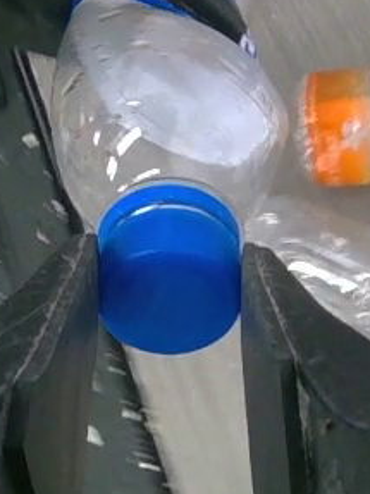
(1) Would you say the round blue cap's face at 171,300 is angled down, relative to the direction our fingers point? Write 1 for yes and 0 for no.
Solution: 0
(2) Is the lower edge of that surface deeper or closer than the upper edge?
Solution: deeper
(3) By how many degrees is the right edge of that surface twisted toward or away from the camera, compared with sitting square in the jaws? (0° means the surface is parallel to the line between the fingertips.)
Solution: 4° away
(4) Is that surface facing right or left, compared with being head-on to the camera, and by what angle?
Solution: 3° right
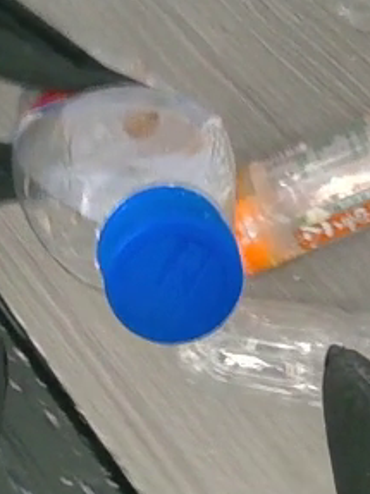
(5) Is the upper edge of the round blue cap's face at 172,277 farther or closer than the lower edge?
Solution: closer
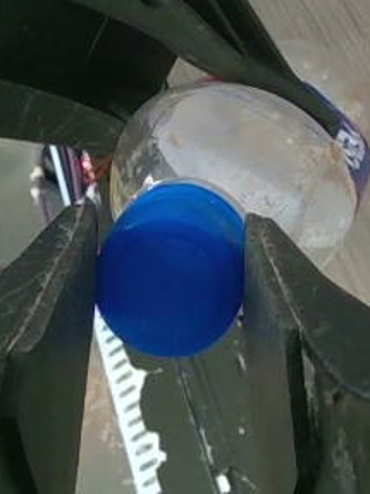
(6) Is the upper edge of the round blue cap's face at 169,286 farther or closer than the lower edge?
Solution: closer
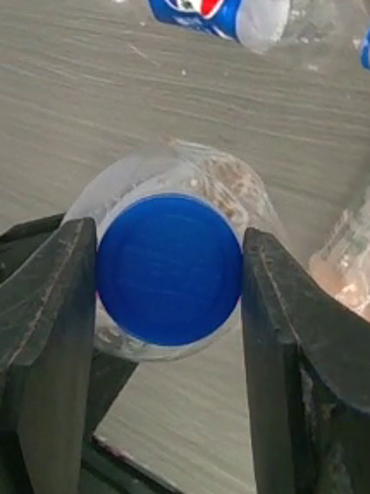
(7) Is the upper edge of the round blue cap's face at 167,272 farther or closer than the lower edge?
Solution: closer
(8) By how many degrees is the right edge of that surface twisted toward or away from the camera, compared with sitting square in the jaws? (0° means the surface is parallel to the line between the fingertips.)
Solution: 1° away
